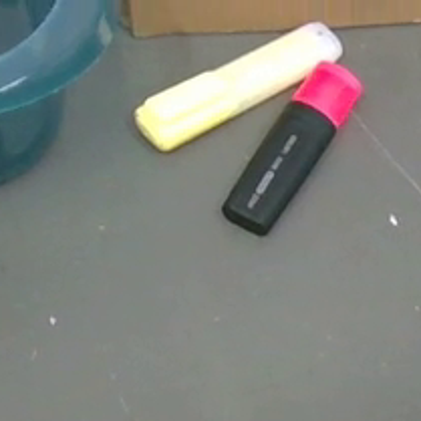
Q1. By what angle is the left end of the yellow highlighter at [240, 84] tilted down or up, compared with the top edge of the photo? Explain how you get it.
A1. Ends: left [143, 134]; right [336, 34]
Result: Down by 28 deg

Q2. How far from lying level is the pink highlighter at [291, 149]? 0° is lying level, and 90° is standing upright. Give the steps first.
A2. Ends: upper [347, 71]; lower [238, 226]
Axis, lower to upper (right, down, forward): x=0.53, y=-0.71, z=0.46
Up: x=0.01, y=-0.59, z=-0.80
Result: 3 deg

